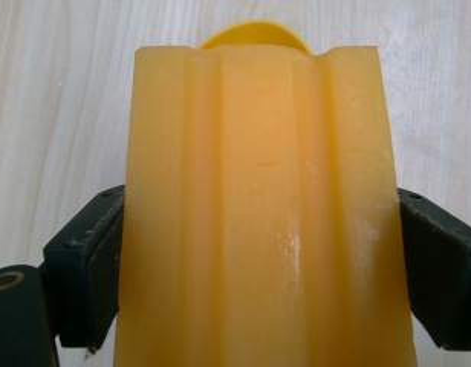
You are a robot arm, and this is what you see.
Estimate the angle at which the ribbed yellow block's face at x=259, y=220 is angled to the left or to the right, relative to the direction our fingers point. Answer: 0 degrees
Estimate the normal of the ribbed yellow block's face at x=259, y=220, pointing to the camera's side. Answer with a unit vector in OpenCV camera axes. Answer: x=0.02, y=-0.18, z=-0.98
